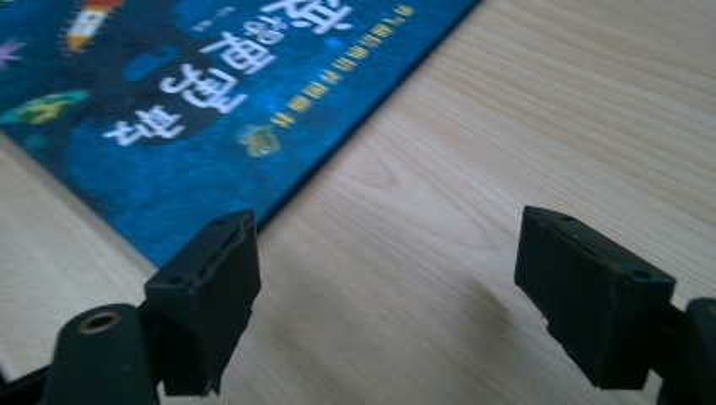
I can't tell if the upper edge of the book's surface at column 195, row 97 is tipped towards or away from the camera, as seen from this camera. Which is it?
away from the camera

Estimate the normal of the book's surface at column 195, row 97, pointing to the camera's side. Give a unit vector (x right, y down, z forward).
(0.00, -0.48, -0.88)

